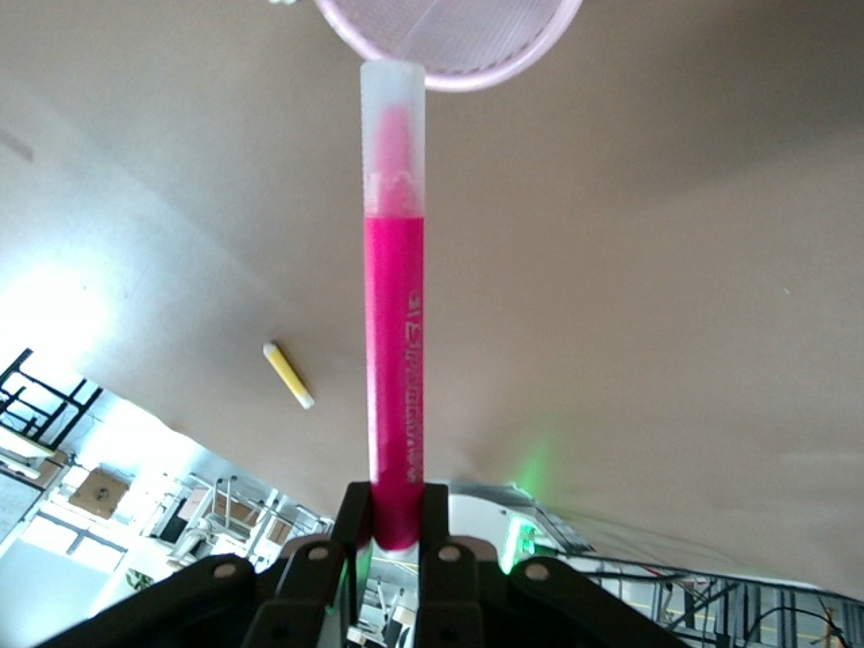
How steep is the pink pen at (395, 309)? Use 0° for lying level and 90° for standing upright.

35°.

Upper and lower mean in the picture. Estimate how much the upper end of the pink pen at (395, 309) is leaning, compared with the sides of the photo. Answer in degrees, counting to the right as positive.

-1

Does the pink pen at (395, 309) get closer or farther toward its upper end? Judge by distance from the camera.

Closer.

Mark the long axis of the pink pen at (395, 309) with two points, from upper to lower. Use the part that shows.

(392, 61) and (399, 550)

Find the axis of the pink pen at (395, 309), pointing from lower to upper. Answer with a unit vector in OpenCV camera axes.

(0.01, -0.95, -0.30)

